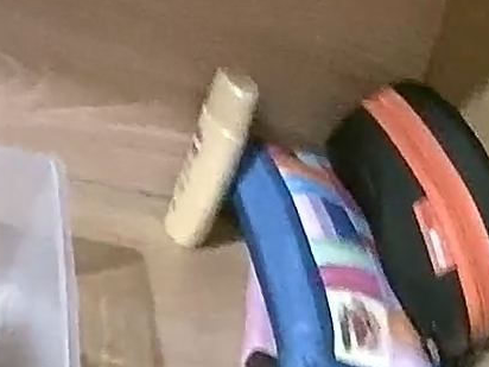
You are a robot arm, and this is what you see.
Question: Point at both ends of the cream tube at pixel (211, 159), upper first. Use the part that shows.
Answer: (239, 73) and (180, 244)

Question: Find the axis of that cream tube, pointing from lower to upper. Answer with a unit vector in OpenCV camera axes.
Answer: [0.35, -0.84, -0.42]

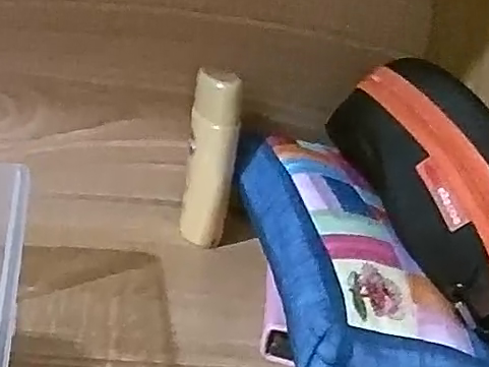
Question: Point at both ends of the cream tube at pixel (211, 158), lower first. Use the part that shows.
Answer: (199, 245) and (220, 71)

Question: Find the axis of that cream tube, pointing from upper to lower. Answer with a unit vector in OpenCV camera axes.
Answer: [-0.18, 0.90, 0.40]

